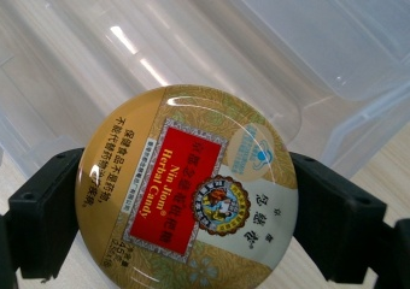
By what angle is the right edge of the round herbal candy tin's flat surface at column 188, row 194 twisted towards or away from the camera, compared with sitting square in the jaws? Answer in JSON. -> {"direction": "towards", "degrees": 1}
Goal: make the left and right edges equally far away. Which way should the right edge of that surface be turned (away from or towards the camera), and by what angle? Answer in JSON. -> {"turn": "towards", "degrees": 7}
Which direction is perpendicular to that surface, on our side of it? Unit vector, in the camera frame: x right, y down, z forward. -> x=0.18, y=-0.13, z=-0.98
